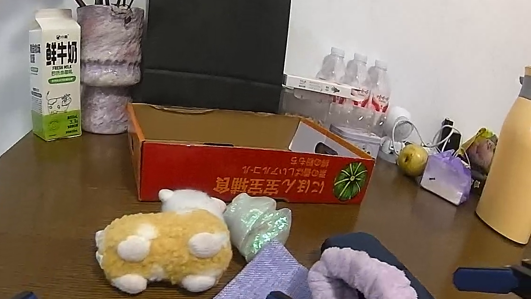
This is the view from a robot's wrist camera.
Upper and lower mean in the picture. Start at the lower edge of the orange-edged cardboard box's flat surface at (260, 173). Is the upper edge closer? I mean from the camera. Yes
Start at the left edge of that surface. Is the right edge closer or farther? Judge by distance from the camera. Farther
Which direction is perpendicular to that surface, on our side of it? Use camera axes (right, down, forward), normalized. (0.39, 0.37, -0.85)
